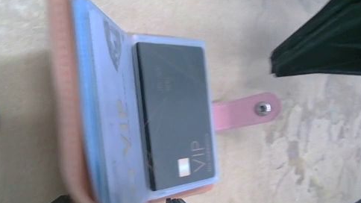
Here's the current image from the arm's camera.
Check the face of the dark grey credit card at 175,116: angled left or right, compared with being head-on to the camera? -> Right
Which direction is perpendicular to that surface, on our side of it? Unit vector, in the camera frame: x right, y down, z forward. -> x=0.68, y=-0.14, z=-0.72
